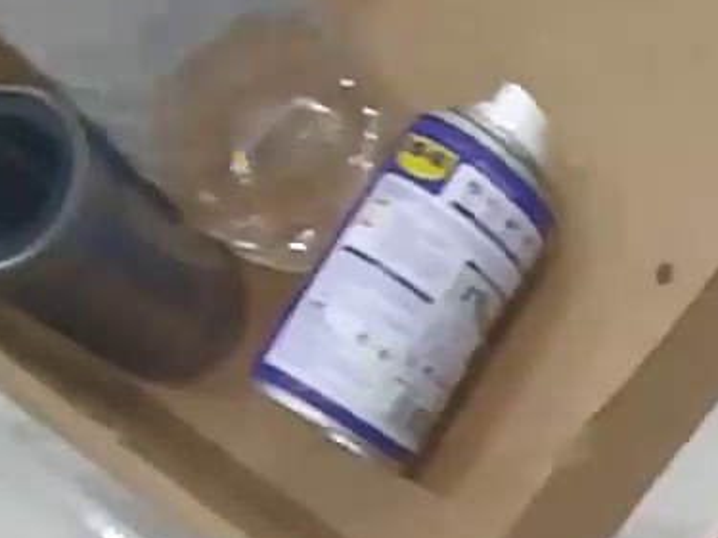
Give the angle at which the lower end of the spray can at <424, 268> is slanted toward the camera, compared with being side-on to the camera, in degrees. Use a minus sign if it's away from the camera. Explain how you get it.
Ends: lower <337, 442>; upper <520, 88>
Axis, upper to lower (right, down, forward): (-0.49, 0.86, -0.17)
Result: 12
